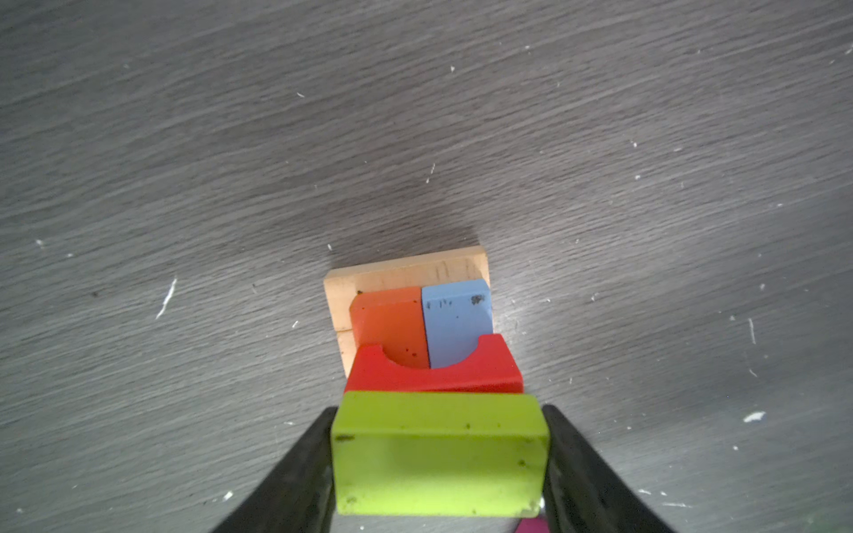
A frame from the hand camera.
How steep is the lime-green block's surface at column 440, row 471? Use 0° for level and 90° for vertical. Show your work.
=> Normal (right, down, forward): [-0.01, 0.29, -0.96]
Up: [0.03, 0.28, -0.96]
Result: 3°.
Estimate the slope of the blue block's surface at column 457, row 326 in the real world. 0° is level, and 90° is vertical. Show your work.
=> Normal (right, down, forward): [0.02, 0.24, -0.97]
Up: [0.03, 0.28, -0.96]
Result: 2°.
